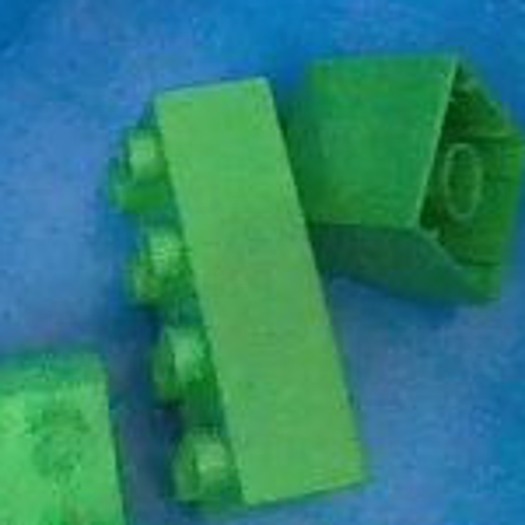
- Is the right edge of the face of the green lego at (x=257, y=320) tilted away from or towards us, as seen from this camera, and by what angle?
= Away by 15 degrees.
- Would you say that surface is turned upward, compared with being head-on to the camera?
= Yes.
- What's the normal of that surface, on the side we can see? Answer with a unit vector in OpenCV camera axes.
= (0.26, -0.25, -0.93)
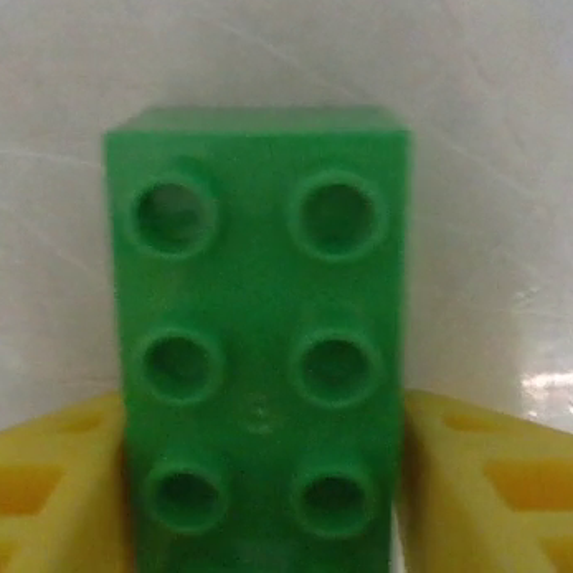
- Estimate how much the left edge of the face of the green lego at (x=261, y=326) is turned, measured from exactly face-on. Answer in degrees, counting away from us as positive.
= 2
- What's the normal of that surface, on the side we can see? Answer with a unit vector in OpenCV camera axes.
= (0.01, 0.38, -0.92)
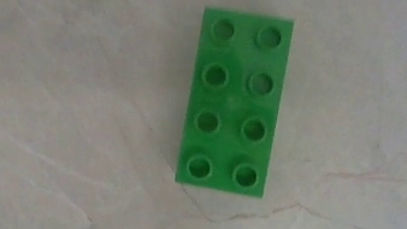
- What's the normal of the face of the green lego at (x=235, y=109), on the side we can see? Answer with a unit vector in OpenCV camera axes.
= (0.09, 0.10, -0.99)
